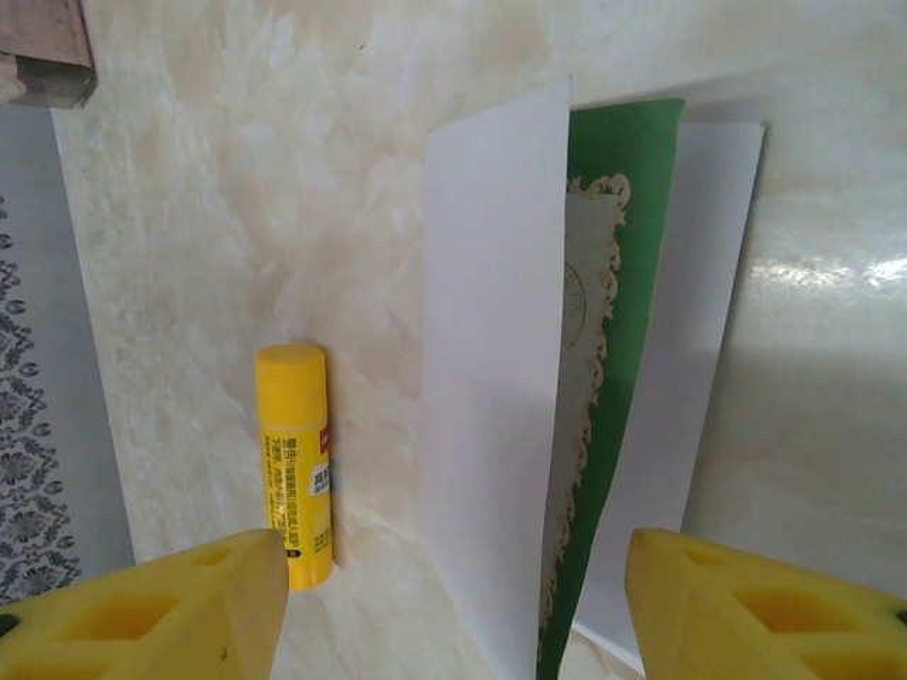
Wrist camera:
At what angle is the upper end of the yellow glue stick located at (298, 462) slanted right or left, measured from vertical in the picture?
left by 5°

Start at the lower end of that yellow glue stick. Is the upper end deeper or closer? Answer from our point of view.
closer

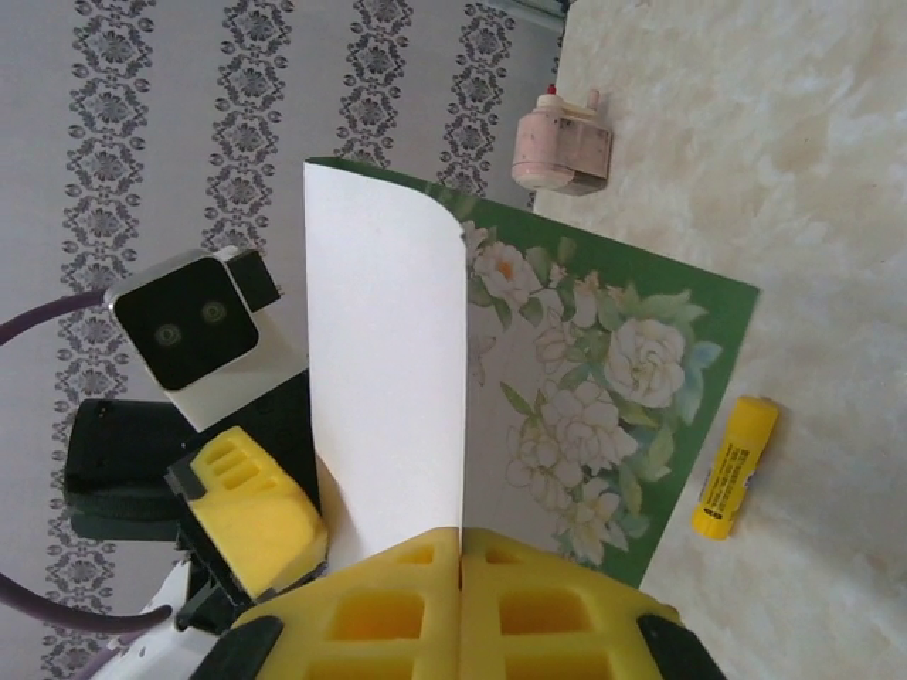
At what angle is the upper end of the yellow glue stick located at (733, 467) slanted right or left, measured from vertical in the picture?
right by 22°

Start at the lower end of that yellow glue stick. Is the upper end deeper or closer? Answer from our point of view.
closer

